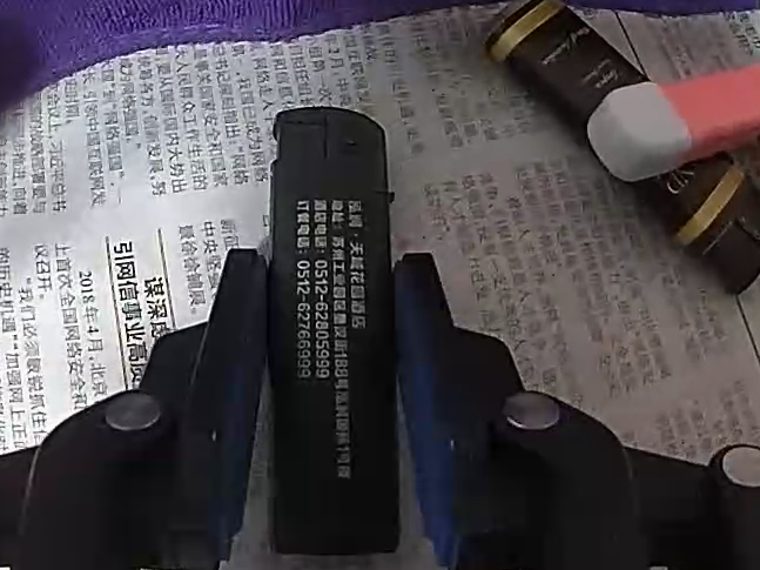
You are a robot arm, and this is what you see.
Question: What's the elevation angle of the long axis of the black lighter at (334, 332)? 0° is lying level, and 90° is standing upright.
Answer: 2°

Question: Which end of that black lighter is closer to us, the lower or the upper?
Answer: Lower

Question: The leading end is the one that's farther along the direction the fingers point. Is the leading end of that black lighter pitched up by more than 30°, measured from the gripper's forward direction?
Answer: Yes

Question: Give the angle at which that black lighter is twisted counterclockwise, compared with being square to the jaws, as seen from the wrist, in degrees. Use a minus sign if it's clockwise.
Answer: 1

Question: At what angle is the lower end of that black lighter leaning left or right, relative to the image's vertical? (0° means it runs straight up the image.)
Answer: Right by 1°

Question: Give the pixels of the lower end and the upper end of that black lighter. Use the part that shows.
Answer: (338, 556) and (329, 106)

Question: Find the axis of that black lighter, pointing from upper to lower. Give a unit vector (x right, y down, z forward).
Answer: [0.04, 0.97, -0.23]

